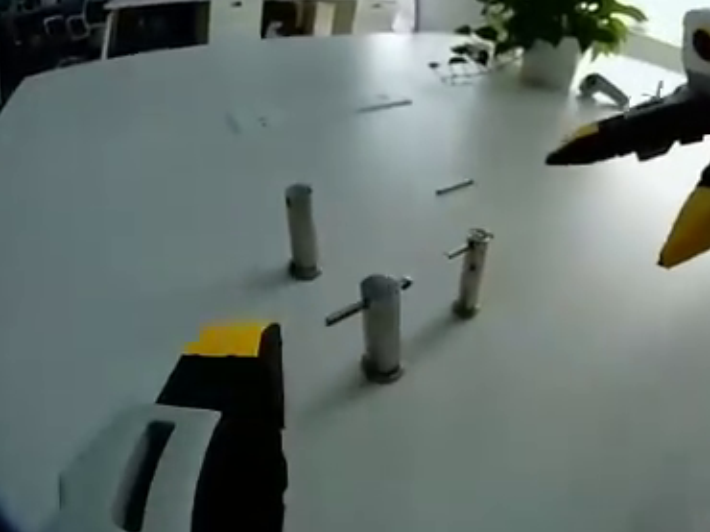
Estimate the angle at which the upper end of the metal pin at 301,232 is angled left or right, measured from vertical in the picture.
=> Left by 5°
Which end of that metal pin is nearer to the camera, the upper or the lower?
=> The upper end
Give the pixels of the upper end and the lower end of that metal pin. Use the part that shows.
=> 298,185 and 307,279
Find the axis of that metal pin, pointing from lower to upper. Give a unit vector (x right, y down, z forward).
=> x=-0.01, y=-0.77, z=-0.64
